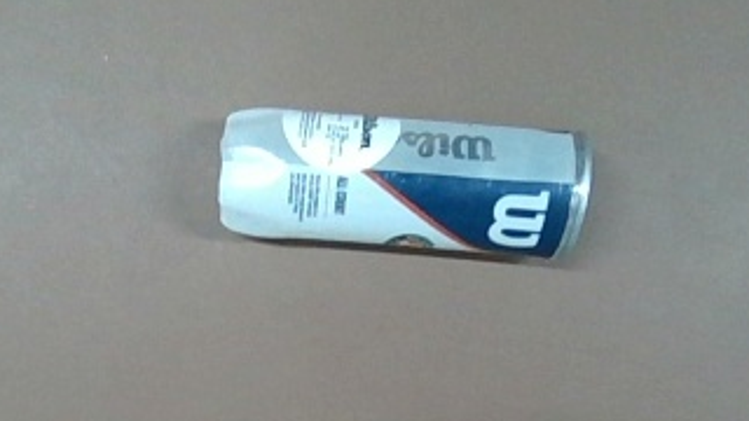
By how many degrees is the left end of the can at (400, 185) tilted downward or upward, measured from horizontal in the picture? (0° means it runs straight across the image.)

5 degrees up

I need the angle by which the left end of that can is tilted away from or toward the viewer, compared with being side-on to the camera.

6 degrees toward

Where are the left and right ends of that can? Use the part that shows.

(220, 169) and (587, 203)

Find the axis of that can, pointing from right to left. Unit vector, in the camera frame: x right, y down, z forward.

(-0.99, -0.10, -0.08)

